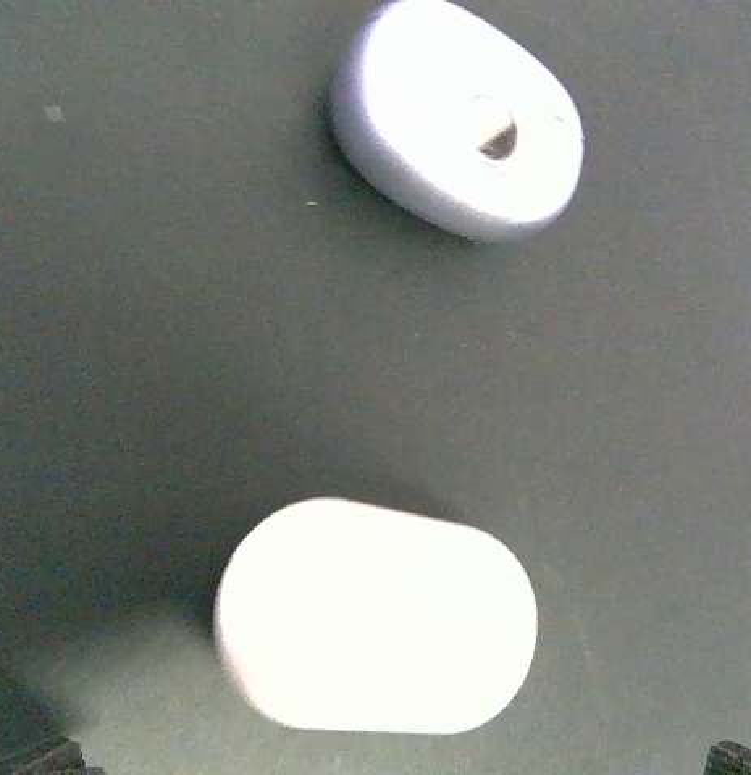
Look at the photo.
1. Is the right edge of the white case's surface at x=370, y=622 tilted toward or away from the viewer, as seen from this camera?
Away
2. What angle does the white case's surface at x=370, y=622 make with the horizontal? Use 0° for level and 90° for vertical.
2°
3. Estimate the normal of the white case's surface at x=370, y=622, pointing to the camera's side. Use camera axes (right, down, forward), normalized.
[0.48, -0.18, -0.86]
